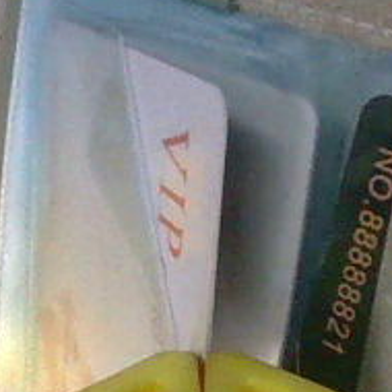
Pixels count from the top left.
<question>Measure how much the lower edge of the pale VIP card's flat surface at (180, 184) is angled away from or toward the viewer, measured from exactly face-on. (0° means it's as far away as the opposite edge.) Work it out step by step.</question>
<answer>Normal (right, down, forward): (-0.75, 0.01, -0.66)
Result: 0°</answer>
